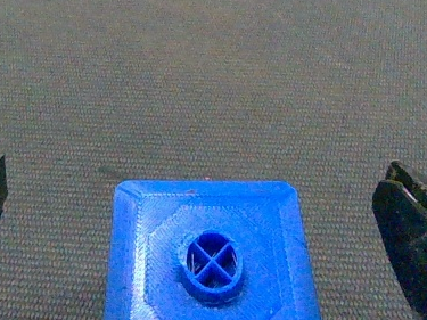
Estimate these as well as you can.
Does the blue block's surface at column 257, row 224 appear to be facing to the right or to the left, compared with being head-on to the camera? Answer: right
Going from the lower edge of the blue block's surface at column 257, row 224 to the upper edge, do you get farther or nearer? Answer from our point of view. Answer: farther
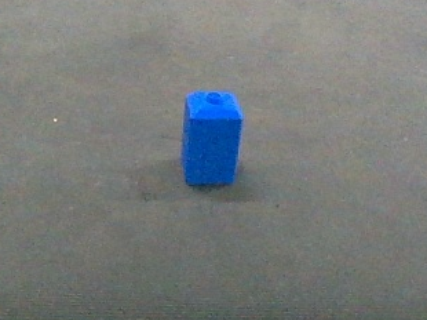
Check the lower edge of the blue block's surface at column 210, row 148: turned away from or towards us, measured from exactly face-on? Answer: away
